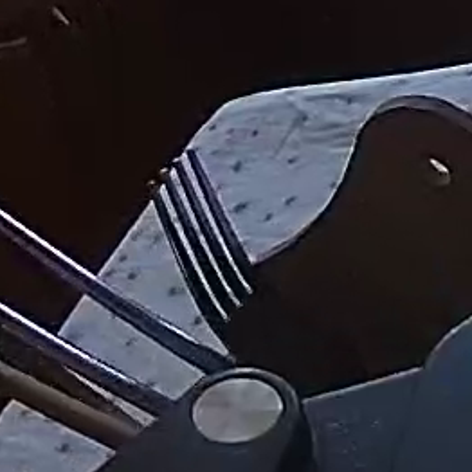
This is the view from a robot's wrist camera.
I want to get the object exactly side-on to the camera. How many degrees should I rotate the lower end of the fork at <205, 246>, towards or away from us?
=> Turn it 7° away from us
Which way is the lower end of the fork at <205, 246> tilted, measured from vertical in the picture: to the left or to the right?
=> Right
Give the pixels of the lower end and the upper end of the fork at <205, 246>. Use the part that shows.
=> <238, 339> and <176, 153>
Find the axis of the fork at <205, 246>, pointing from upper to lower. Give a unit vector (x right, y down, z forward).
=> x=0.29, y=0.95, z=-0.12
